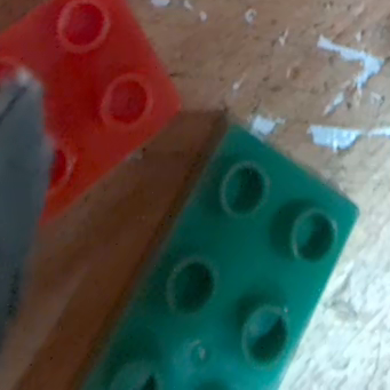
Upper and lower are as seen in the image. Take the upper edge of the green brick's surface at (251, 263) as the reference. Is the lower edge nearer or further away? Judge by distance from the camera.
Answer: Further away.
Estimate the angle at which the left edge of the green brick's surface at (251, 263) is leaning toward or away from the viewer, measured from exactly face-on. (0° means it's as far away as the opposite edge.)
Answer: Toward by 6°.
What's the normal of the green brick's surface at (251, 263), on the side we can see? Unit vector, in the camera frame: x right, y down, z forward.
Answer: (0.03, 0.17, -0.99)
